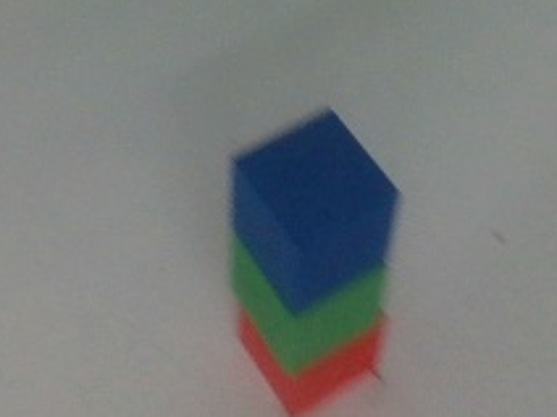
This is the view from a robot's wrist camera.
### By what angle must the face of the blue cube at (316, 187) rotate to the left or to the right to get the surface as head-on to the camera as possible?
turn it 3 deg to the left

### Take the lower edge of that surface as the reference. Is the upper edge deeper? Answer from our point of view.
yes

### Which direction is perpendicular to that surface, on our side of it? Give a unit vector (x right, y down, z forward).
x=0.01, y=-0.48, z=-0.88

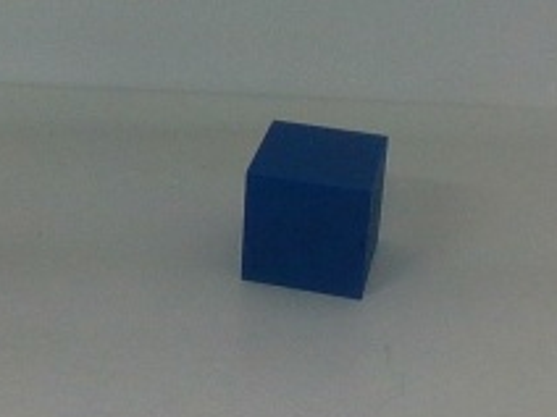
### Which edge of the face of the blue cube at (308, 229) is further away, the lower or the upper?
the lower edge

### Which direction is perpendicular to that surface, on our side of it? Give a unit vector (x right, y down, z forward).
x=-0.19, y=0.55, z=-0.81

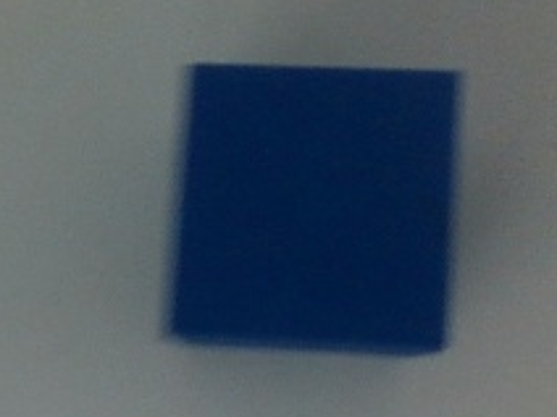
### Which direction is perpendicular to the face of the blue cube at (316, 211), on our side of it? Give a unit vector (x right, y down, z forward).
x=0.04, y=-0.17, z=-0.98

